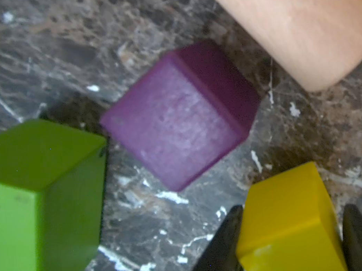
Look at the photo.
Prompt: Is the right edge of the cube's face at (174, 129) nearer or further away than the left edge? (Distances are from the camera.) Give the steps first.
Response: Normal (right, down, forward): [-0.39, 0.46, -0.80]
Result: Nearer

